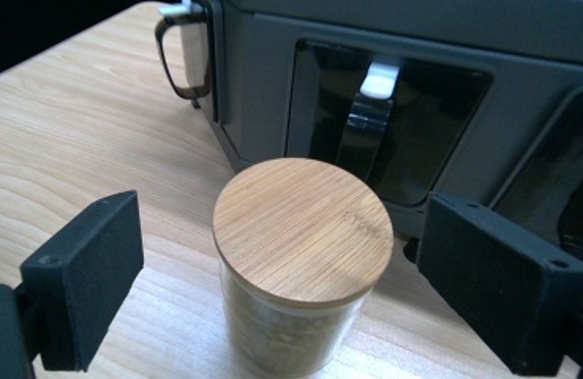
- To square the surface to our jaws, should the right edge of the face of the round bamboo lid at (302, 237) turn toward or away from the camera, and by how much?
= 0°
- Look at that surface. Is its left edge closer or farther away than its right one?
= Closer
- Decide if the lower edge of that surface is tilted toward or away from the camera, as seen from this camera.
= Toward
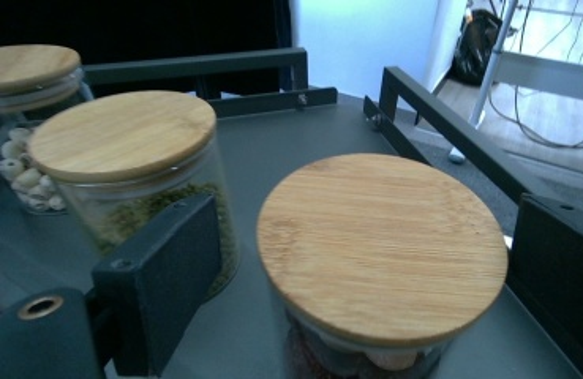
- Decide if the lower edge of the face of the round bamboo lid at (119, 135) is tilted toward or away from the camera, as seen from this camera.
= Toward
